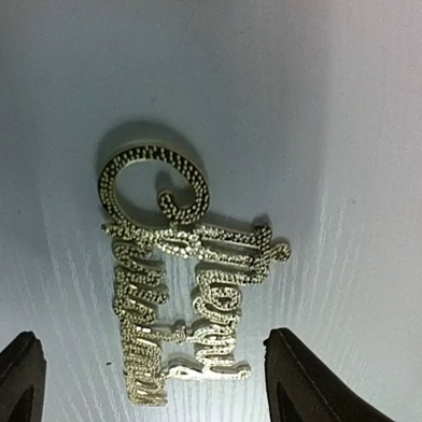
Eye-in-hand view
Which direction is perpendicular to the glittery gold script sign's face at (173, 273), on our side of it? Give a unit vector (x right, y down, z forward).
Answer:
x=0.11, y=0.42, z=-0.90
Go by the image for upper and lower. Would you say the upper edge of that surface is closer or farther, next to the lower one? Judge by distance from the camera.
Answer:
Closer.
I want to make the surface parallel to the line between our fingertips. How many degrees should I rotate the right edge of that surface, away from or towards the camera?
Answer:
Turn it away from the camera by 2°.
